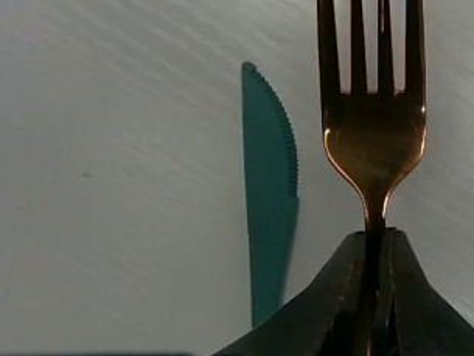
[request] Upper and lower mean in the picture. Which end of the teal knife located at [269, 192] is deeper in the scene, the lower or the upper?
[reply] Lower.
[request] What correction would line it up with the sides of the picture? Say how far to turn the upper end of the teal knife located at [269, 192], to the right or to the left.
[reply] Turn it 1° right.
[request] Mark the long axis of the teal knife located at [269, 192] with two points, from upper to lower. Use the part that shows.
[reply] [266, 62] and [272, 324]
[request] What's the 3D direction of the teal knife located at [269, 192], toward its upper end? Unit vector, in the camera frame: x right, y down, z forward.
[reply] (-0.04, -0.97, -0.24)
